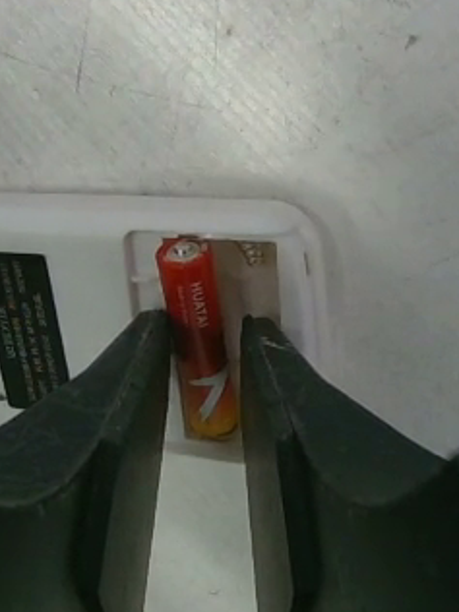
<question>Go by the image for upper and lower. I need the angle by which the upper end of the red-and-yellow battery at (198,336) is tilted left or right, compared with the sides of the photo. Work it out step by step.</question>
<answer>Ends: upper (184,236); lower (213,439)
Result: 8 degrees left</answer>
